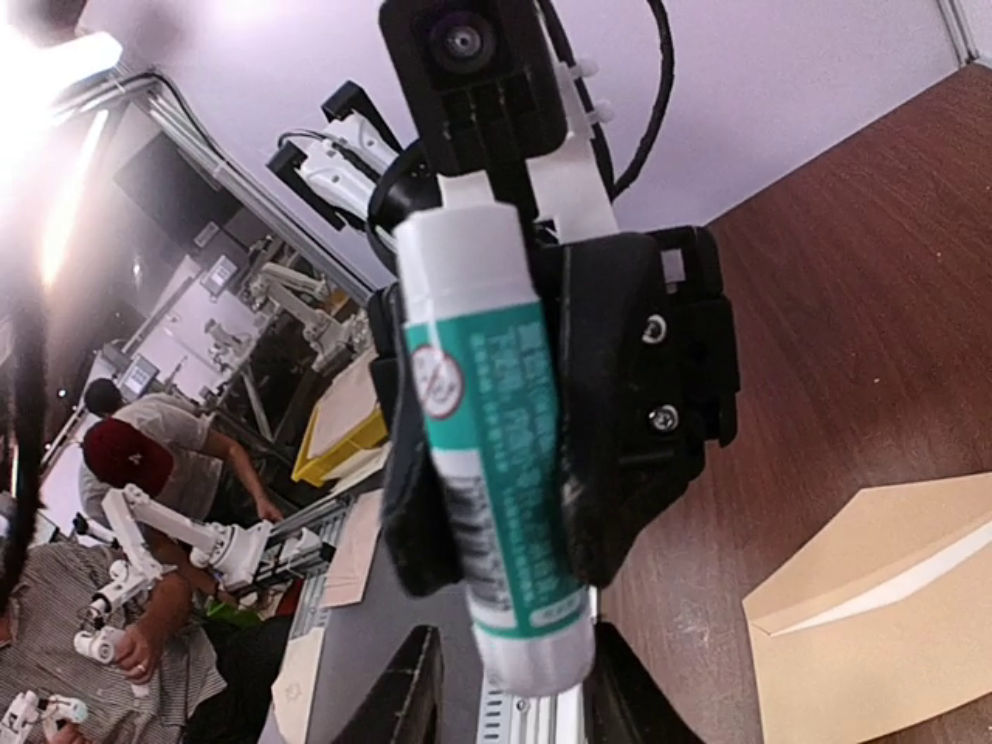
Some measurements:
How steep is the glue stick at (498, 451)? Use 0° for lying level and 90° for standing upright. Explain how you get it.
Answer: Ends: upper (456, 205); lower (542, 696)
Axis, lower to upper (right, down, forward): [-0.16, -0.98, -0.12]
Up: [-0.66, -0.60, -0.45]
Result: 49 degrees
